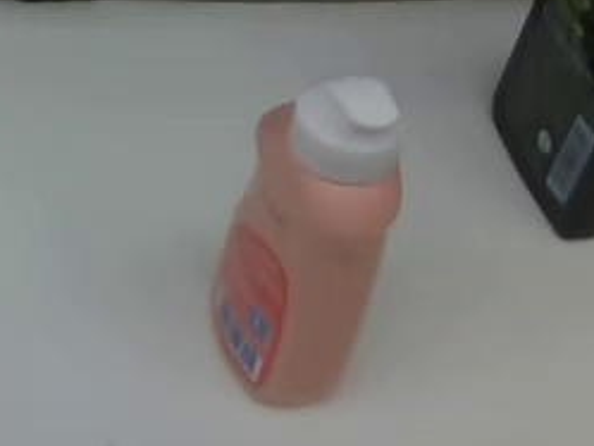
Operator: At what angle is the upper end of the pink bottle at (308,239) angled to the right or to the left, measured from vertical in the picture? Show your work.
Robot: Ends: upper (342,73); lower (274,404)
Result: 12 degrees right
